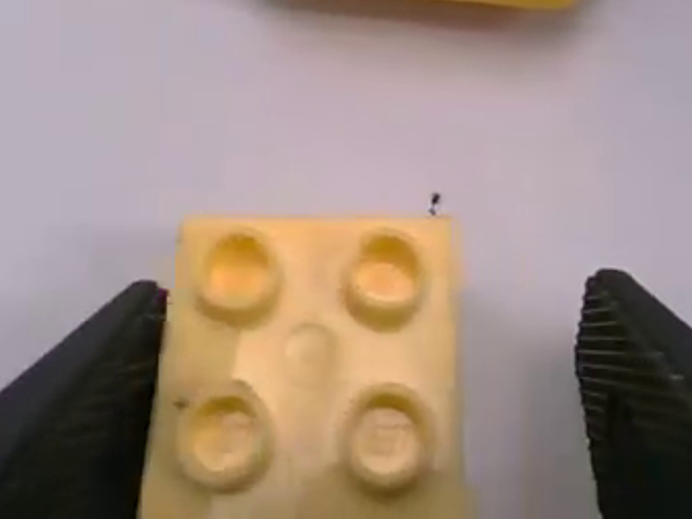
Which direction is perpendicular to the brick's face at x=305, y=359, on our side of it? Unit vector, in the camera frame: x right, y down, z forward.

x=-0.02, y=-0.24, z=-0.97

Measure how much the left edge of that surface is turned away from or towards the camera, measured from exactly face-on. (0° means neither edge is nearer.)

4° away from the camera

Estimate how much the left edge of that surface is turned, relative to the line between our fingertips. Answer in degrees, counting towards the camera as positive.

1

